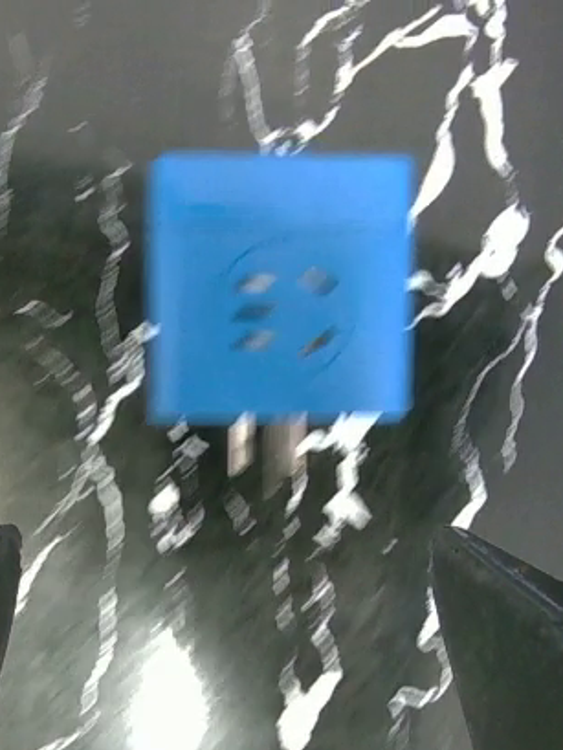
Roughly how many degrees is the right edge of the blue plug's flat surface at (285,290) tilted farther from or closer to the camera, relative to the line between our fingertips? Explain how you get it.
Normal (right, down, forward): x=0.08, y=0.07, z=-0.99
Line between the fingertips: x=1.00, y=-0.01, z=0.07
Result: farther from the camera by 1°
